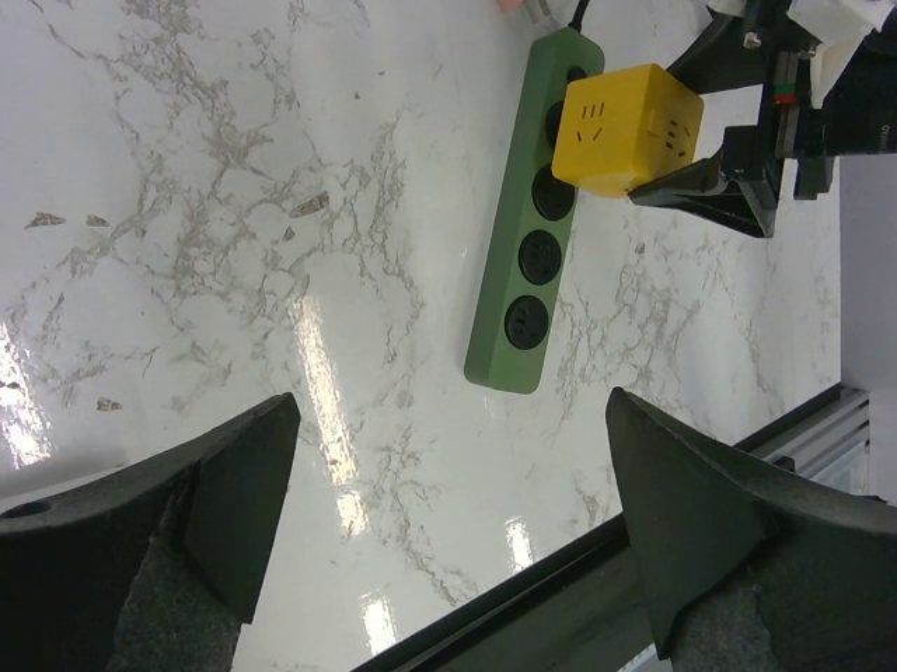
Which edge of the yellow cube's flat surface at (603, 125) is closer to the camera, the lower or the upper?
lower
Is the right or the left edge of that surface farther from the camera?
left
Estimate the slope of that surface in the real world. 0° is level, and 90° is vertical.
84 deg
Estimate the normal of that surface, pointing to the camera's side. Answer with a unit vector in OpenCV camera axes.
x=-0.78, y=-0.08, z=-0.62
